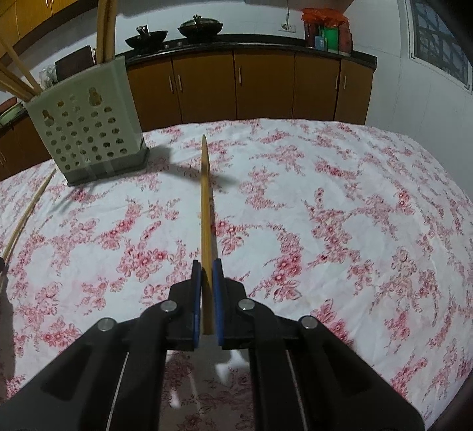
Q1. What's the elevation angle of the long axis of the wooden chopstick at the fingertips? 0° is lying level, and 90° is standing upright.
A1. 2 degrees

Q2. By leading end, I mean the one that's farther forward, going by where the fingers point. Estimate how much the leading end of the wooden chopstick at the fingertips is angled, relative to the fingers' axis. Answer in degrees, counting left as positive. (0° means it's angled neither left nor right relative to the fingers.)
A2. 1

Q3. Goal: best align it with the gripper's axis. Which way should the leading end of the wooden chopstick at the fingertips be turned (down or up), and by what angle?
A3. Turn it 31 degrees down

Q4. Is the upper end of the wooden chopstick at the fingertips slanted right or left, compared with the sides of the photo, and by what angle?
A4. 1 degree left

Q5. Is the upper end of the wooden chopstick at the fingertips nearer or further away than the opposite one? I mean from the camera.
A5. Further away

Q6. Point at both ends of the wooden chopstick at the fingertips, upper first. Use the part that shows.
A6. (204, 134) and (207, 334)

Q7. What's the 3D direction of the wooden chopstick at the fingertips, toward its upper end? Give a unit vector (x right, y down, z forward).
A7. [-0.12, -0.72, 0.69]

